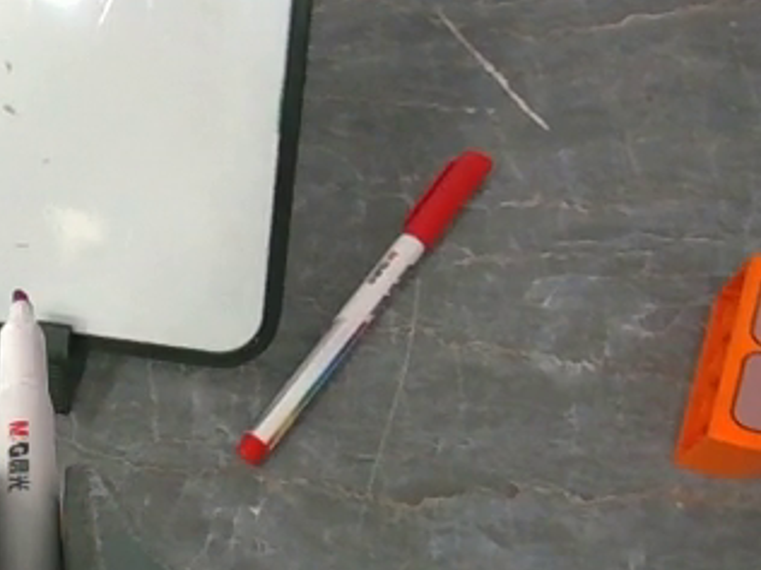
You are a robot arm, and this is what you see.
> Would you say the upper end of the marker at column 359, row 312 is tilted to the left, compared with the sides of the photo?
no
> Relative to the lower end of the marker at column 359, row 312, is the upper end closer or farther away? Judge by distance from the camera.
farther away
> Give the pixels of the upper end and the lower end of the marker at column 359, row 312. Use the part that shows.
column 480, row 152 and column 246, row 461
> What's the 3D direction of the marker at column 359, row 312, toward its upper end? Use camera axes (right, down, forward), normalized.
[0.54, -0.75, 0.40]
